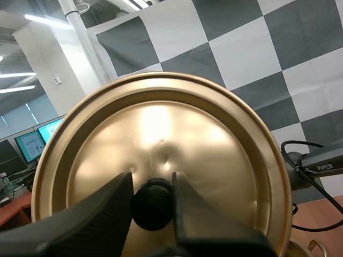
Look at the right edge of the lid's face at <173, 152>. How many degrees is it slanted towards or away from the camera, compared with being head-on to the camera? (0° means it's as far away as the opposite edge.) 4° towards the camera
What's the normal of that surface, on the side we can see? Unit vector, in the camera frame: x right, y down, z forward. (-0.08, -0.15, -0.99)
